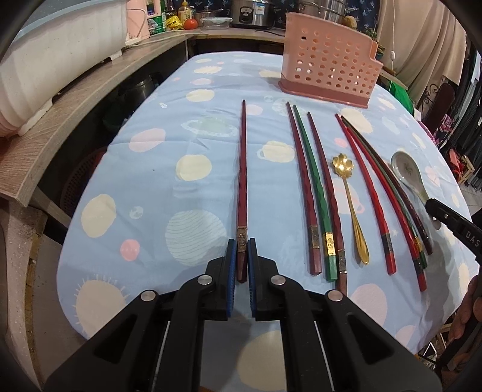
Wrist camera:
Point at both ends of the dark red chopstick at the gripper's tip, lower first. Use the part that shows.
x=241, y=282 and x=243, y=100
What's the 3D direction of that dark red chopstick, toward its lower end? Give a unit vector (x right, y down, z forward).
[-0.01, 0.82, -0.57]
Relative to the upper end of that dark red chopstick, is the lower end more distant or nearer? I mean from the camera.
nearer
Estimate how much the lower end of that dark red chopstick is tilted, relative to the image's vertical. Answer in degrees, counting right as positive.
-1
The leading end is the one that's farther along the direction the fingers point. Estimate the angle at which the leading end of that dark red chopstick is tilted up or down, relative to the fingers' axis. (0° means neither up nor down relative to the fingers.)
up by 40 degrees
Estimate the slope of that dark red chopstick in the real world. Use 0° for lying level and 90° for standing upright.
2 degrees
